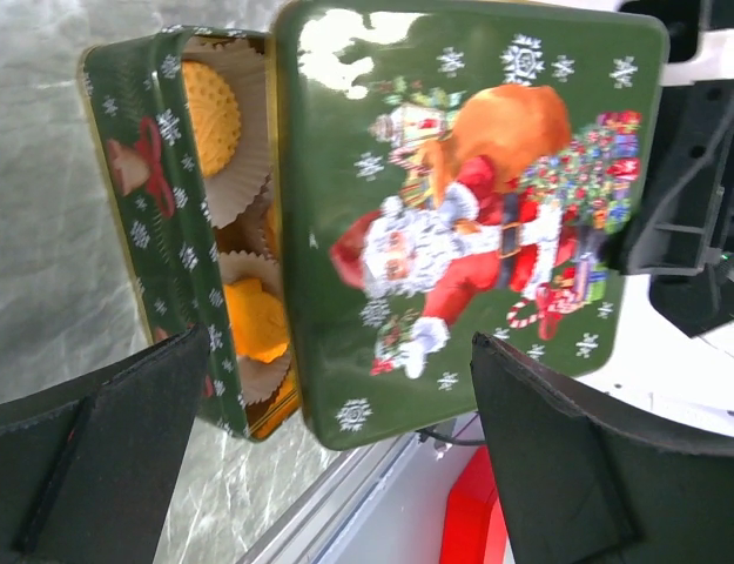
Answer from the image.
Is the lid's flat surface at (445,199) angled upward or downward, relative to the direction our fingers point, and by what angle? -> 33° up.
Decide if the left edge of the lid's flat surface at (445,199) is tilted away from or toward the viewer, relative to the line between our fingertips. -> Toward.
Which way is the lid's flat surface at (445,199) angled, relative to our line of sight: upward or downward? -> Down.
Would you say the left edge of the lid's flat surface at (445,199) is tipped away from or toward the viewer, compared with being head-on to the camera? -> Toward.
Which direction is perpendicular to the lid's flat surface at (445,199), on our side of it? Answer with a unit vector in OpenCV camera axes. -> (0.42, 0.27, -0.87)
